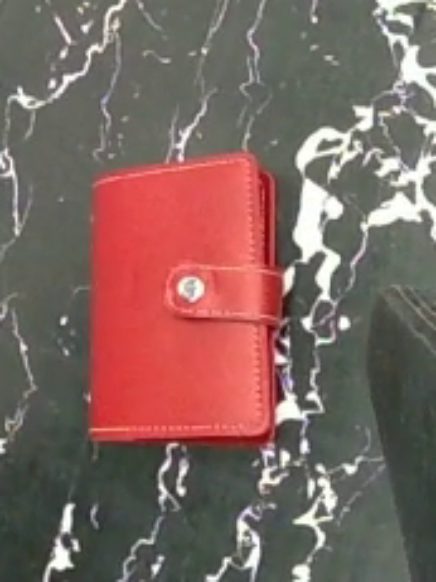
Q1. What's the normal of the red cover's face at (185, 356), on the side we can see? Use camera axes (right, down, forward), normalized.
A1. (-0.39, -0.13, -0.91)

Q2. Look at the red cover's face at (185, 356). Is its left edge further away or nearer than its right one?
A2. Further away.

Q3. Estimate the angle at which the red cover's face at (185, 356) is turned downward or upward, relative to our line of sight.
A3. Upward by 5 deg.

